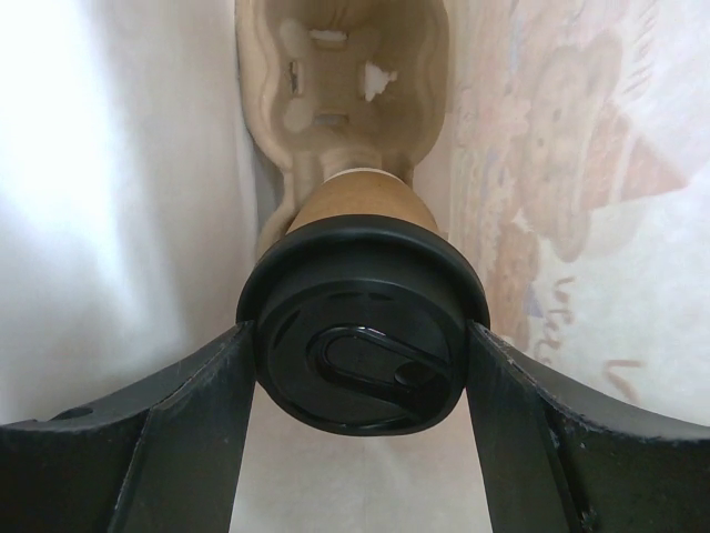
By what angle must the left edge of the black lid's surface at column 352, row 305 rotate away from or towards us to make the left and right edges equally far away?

turn it 6° towards us

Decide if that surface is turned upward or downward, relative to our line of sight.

downward

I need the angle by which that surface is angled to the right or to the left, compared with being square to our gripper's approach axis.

4° to the left

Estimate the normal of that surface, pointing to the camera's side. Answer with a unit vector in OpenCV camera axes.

x=-0.08, y=0.52, z=-0.85

